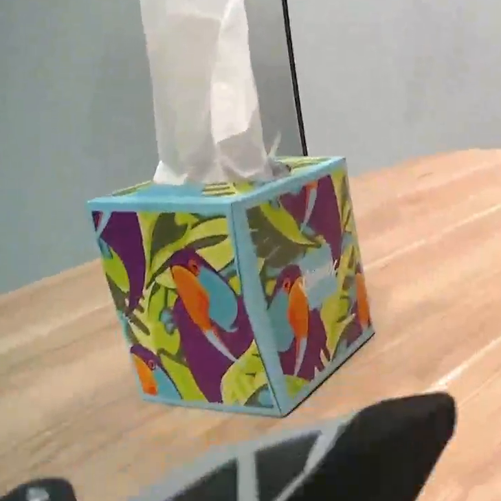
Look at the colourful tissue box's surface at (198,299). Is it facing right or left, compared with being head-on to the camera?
Left.

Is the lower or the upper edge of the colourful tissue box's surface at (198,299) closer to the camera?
Upper.

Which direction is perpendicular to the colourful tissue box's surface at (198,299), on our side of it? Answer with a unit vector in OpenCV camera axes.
[-0.58, 0.33, -0.74]

